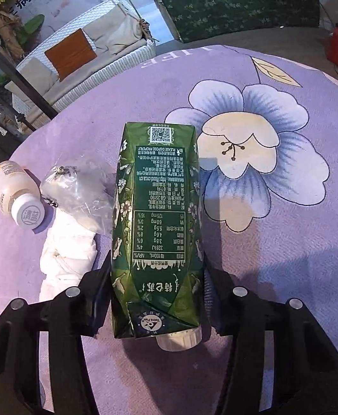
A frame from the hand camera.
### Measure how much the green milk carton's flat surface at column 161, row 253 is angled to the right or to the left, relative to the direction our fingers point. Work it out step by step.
Normal (right, down, forward): (0.13, -0.18, -0.98)
Fingers: (-0.06, -0.26, 0.96)
Result: Right by 5°

